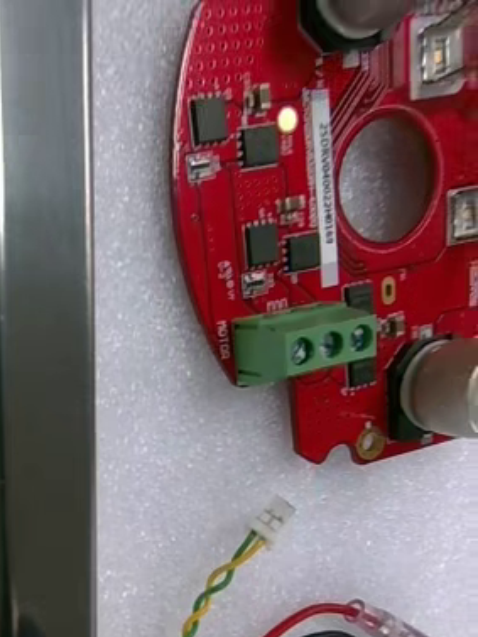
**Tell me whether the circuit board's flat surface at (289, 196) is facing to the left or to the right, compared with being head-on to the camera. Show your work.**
Normal (right, down, forward): [0.60, -0.05, -0.80]
Result: right

